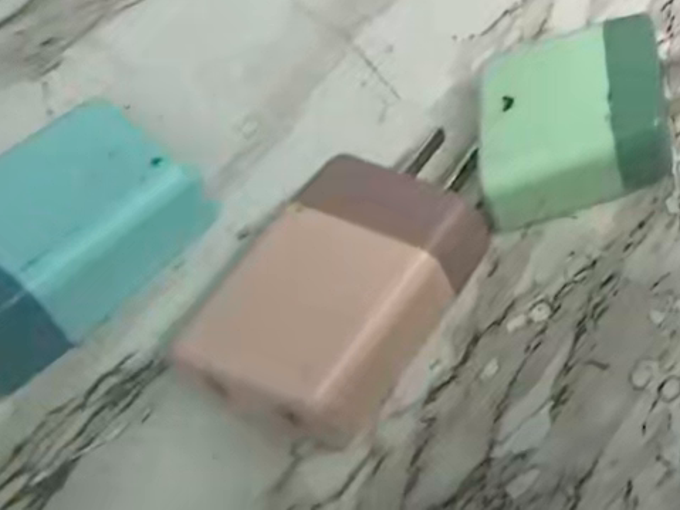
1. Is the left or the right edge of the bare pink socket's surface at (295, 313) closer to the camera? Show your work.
Normal (right, down, forward): (-0.34, -0.40, -0.85)
Result: Right.
